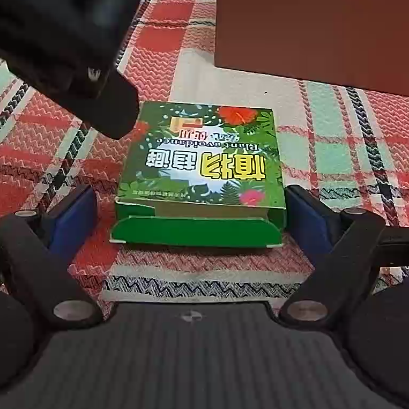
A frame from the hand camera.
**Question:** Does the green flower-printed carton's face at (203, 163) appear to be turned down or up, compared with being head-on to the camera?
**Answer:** Up.

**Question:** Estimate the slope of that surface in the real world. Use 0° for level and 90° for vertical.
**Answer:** 2°.

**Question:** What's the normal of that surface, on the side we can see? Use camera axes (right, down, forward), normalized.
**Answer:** x=0.01, y=-0.64, z=-0.77

